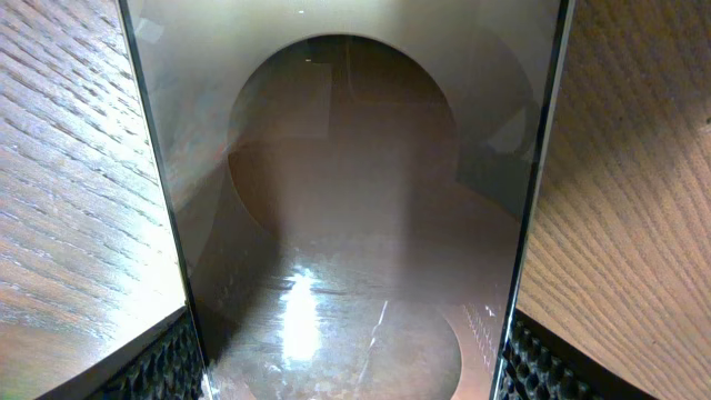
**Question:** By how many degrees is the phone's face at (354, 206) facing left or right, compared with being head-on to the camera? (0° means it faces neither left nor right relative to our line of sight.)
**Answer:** Left by 1°

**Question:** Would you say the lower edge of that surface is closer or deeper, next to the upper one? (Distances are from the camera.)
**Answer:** Deeper

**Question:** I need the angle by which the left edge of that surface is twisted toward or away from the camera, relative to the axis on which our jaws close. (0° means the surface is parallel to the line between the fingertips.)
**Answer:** 0°

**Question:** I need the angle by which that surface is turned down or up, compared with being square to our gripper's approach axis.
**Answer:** Up by 3°

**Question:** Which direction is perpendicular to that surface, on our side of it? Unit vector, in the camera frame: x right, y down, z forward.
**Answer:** (-0.02, 0.40, -0.92)

